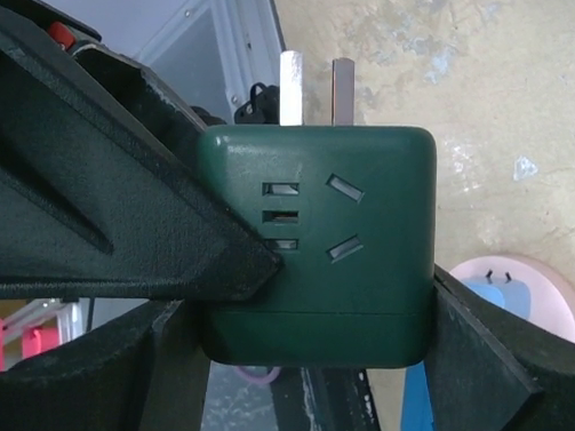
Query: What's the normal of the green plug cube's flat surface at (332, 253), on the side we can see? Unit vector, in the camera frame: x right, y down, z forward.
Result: [-0.12, 0.13, -0.98]
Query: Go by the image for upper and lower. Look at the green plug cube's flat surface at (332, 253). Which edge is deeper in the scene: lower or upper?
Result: lower
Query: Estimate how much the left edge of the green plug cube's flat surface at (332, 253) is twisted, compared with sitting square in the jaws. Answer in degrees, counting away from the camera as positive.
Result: 3
